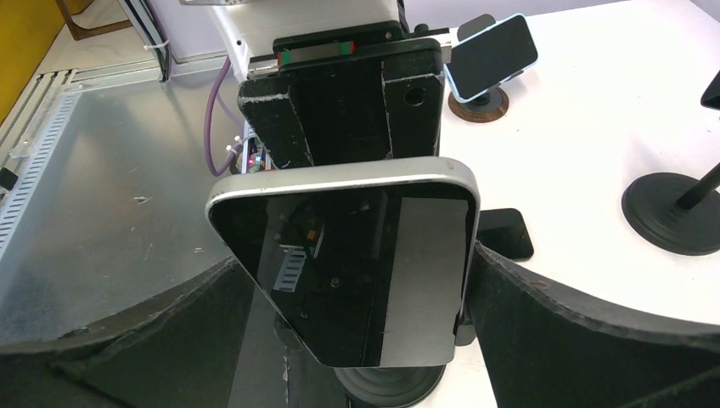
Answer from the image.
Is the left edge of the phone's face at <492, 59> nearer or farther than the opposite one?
nearer
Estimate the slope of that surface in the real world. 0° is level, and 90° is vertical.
46 deg
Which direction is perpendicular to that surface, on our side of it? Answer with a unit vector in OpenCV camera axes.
(0.29, 0.09, -0.95)
